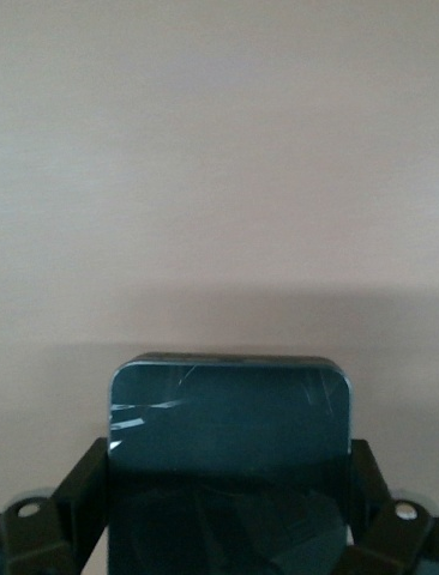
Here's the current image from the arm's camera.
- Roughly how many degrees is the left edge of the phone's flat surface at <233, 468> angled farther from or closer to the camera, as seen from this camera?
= 4 degrees farther
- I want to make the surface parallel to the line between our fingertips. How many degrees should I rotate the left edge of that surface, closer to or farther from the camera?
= 0 degrees
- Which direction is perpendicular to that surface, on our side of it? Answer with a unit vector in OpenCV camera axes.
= [-0.09, 0.01, -1.00]
